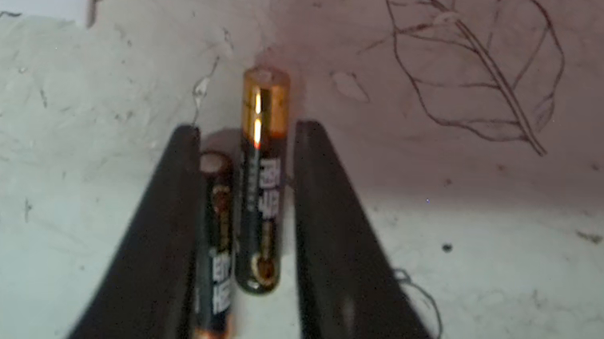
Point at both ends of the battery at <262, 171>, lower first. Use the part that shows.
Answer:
<256, 293> and <268, 67>
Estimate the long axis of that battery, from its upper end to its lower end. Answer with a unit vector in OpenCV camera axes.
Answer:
x=-0.08, y=0.85, z=0.52
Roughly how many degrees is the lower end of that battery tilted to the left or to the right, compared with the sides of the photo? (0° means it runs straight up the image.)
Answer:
3 deg to the left
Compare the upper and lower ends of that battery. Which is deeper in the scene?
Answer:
the lower end
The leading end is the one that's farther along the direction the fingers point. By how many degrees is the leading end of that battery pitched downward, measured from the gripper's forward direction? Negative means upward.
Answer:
-66
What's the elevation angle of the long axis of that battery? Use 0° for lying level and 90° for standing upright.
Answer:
2 deg
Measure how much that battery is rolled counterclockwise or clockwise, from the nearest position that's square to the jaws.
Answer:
3 deg clockwise
